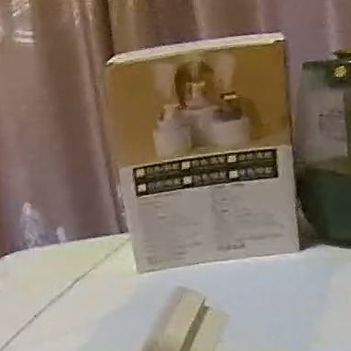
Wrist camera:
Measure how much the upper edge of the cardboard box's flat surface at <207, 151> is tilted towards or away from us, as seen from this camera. 7° towards
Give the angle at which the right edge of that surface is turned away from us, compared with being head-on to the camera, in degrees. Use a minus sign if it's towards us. -3
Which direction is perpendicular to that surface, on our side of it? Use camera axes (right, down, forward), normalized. (-0.09, 0.16, -0.98)
